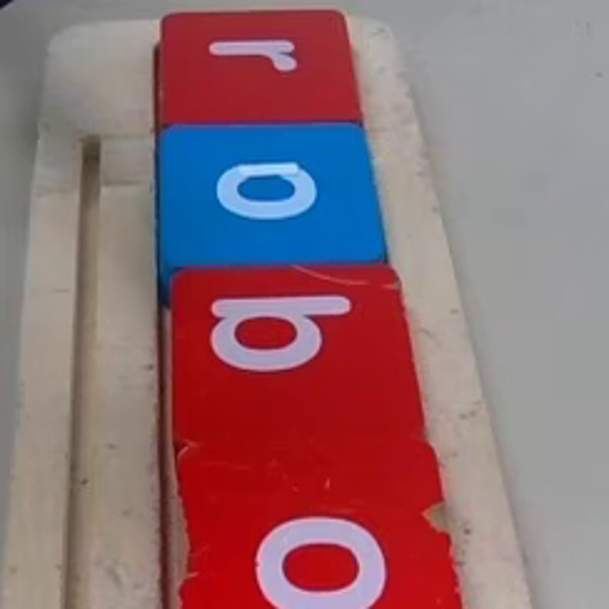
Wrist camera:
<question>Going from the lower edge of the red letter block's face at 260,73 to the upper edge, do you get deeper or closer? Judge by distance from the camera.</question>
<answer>Deeper</answer>
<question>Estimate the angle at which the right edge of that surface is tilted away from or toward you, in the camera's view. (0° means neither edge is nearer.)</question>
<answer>2° away</answer>
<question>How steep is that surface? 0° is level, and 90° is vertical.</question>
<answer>0°</answer>
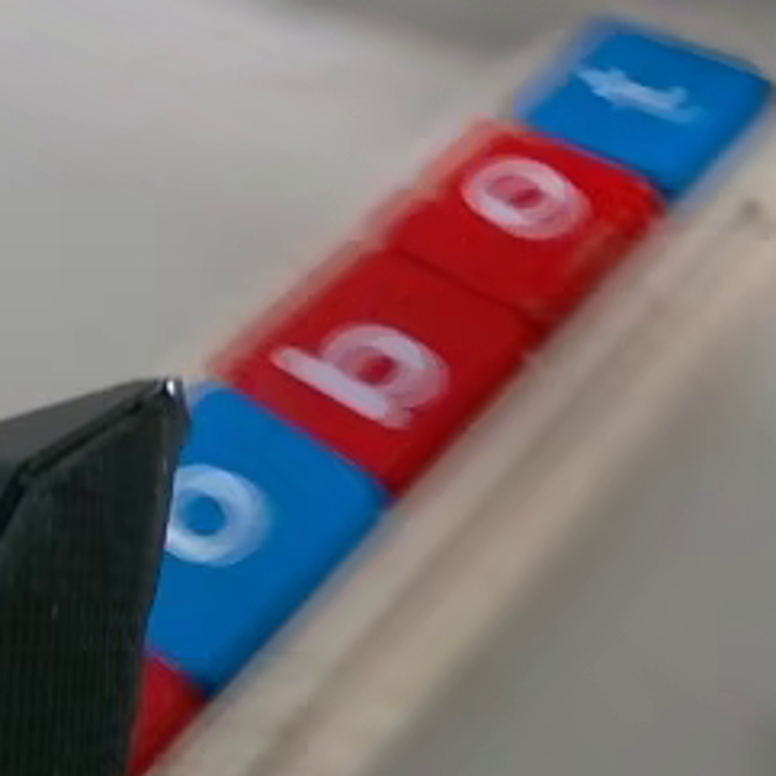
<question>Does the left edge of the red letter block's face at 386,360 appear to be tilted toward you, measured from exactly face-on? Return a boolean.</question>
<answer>False</answer>
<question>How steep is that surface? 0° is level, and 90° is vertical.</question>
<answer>2°</answer>
